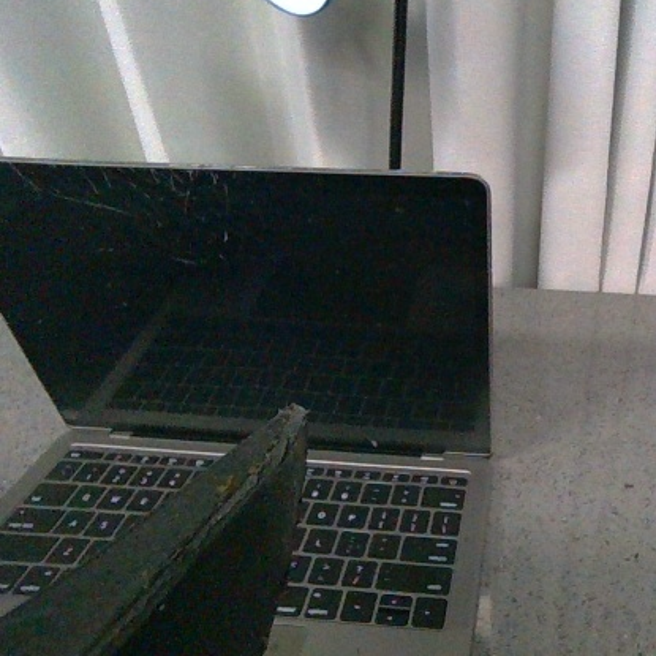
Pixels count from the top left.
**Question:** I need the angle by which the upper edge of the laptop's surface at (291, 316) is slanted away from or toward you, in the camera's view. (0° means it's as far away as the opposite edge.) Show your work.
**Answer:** Normal (right, down, forward): (-0.28, 0.65, -0.71)
Result: 42 deg toward

